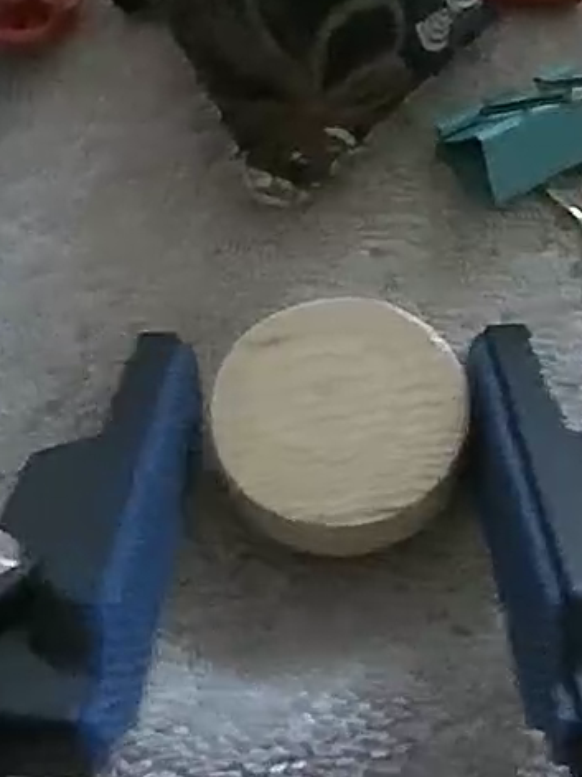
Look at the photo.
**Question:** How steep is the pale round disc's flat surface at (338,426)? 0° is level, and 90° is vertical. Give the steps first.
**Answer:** Normal (right, down, forward): [-0.09, -0.40, -0.91]
Up: [-0.10, -0.43, -0.90]
Result: 2 degrees

